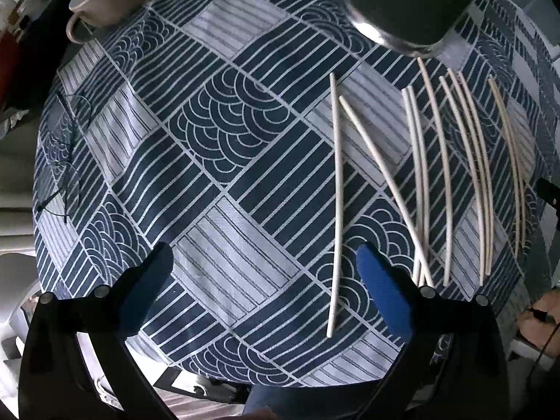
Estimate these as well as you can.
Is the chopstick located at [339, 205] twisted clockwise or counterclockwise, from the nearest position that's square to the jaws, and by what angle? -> 0°
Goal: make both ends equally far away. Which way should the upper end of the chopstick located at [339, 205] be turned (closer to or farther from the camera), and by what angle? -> turn it farther from the camera by 1°
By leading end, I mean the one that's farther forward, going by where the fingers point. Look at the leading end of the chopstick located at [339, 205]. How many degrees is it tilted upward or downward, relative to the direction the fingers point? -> up by 69°
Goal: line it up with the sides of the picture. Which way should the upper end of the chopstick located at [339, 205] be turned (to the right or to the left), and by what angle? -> 0°
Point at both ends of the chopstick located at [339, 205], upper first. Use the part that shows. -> [331, 72] and [329, 337]
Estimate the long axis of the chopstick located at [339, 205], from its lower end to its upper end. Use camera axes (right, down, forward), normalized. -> (0.01, -1.00, -0.03)
